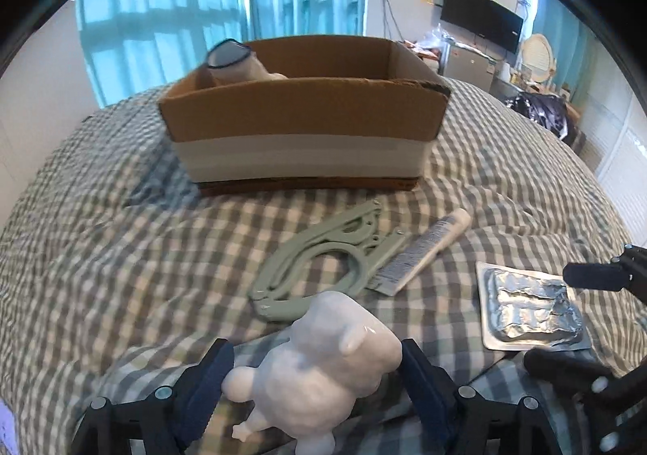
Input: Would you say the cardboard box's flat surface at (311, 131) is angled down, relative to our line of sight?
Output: yes
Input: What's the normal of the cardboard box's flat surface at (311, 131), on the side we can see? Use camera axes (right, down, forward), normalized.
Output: (0.02, 0.80, -0.59)
